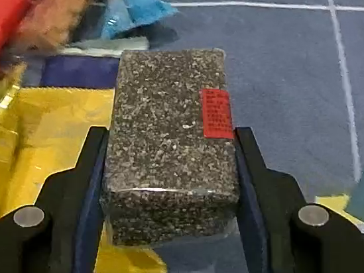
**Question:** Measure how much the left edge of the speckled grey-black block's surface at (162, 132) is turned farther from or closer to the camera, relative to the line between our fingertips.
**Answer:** Closer by 2°.

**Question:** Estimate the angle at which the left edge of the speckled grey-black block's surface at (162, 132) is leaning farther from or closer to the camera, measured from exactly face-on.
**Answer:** Closer by 1°.

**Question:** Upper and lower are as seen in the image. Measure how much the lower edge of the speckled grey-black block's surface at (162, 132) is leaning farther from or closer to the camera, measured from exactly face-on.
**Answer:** Closer by 37°.

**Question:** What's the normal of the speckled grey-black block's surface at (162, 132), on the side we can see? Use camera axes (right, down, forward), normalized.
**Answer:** (0.05, -0.59, -0.81)

